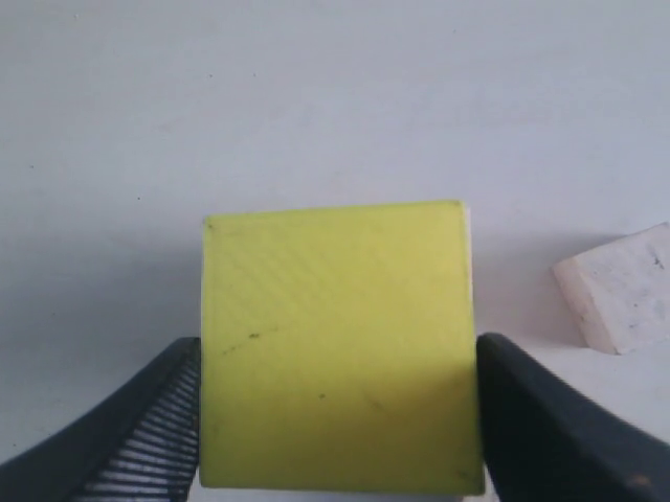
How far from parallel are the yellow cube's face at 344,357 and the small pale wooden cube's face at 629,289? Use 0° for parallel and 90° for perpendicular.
5 degrees
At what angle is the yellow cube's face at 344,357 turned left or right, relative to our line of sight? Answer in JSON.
{"direction": "left", "degrees": 6}
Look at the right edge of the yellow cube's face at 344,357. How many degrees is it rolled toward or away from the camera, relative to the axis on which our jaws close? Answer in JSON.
{"direction": "toward", "degrees": 8}
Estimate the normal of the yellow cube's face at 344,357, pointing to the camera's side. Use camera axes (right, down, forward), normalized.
(-0.12, -0.12, -0.99)
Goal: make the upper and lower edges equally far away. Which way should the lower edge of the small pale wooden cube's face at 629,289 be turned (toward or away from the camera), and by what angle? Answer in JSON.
{"turn": "away", "degrees": 3}
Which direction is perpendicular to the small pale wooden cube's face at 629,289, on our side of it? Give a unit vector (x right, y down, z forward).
(-0.21, -0.11, -0.97)
